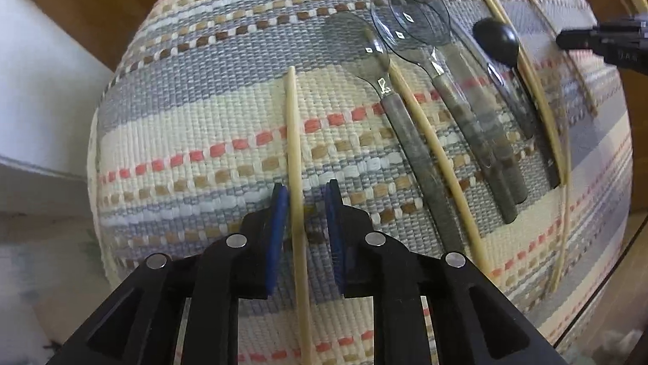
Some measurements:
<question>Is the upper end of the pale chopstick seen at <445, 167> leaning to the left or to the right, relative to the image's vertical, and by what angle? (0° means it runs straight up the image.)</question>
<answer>Left by 25°.</answer>
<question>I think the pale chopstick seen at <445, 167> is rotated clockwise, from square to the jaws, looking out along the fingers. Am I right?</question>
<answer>Nope.</answer>
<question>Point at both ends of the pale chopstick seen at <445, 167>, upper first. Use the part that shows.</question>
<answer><388, 62> and <487, 277></answer>
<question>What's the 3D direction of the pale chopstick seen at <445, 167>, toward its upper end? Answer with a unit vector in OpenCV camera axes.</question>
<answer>(-0.44, -0.90, -0.02)</answer>
